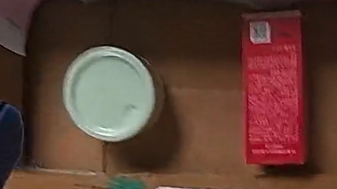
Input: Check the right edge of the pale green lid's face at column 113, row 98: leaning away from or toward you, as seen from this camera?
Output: toward
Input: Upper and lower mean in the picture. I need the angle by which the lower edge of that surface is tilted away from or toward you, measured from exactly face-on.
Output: away by 1°
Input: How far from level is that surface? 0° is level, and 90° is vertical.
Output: 3°
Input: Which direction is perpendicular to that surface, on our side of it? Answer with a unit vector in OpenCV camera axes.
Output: [-0.20, 0.01, -0.98]
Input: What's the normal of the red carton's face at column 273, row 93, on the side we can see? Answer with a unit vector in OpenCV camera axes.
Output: [-0.40, 0.02, -0.92]
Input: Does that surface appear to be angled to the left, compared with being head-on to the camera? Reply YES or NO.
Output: YES
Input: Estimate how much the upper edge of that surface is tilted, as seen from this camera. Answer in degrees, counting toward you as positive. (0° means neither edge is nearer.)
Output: 1
